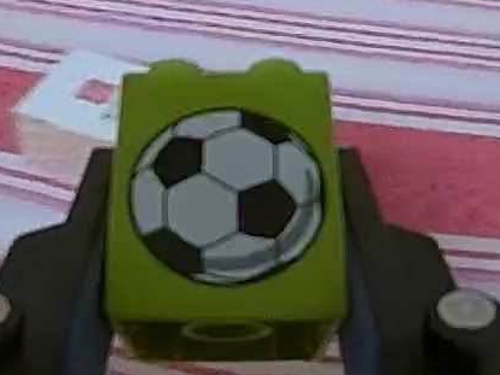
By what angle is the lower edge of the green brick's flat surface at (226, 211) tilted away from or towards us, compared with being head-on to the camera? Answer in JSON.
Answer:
{"direction": "towards", "degrees": 21}
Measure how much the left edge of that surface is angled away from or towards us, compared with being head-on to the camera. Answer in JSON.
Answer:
{"direction": "none", "degrees": 0}
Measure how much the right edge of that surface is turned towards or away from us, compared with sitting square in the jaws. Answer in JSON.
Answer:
{"direction": "towards", "degrees": 1}
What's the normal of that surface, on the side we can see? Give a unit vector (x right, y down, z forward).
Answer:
(0.03, -0.39, -0.92)
